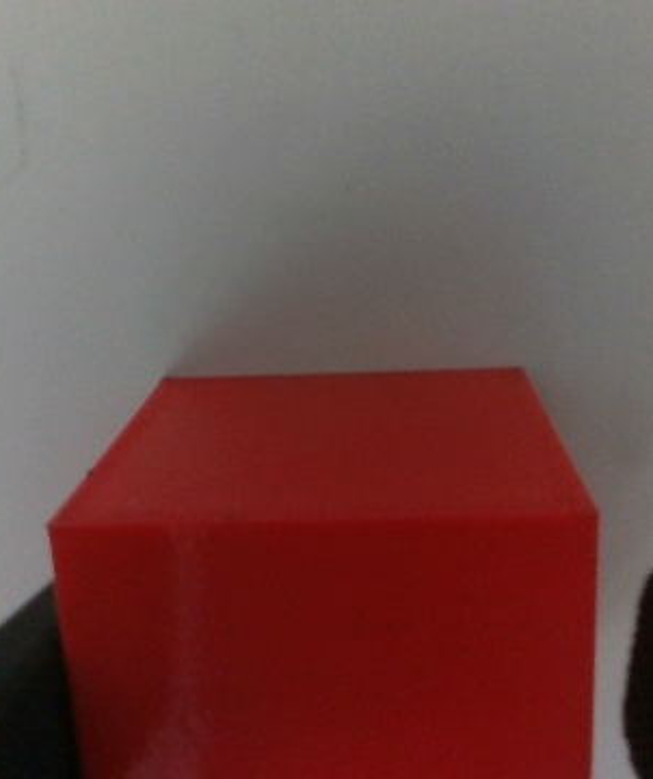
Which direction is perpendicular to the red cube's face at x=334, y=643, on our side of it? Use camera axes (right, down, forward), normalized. x=-0.03, y=0.30, z=-0.95
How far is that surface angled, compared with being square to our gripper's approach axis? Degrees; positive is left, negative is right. 2
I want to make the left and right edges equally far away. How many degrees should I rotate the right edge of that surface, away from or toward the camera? turn it away from the camera by 2°
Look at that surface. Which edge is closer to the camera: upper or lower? the upper edge
